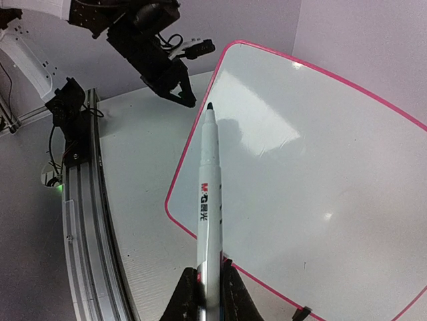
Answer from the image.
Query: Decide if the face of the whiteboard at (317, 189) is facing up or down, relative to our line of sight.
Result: Down
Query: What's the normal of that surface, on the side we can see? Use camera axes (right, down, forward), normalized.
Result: [-0.49, 0.13, -0.86]
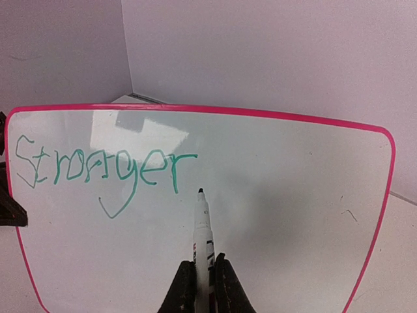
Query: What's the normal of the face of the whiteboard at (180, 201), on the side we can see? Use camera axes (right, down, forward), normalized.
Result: [-0.03, 0.11, -0.99]
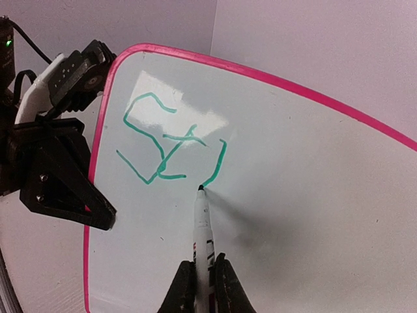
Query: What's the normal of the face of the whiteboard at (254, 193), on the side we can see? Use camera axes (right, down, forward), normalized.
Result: [-0.18, 0.19, -0.97]
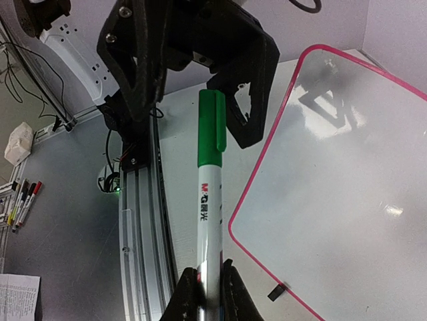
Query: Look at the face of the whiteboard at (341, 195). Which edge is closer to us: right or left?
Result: The right edge
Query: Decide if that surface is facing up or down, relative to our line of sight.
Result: Down
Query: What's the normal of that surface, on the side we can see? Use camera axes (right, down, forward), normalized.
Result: [-0.71, 0.18, -0.69]
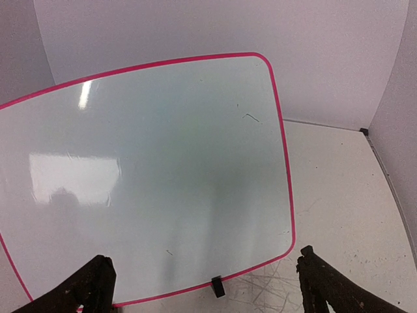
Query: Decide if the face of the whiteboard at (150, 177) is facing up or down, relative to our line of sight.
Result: Down
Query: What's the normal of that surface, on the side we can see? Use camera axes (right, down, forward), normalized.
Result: [0.26, 0.09, -0.96]
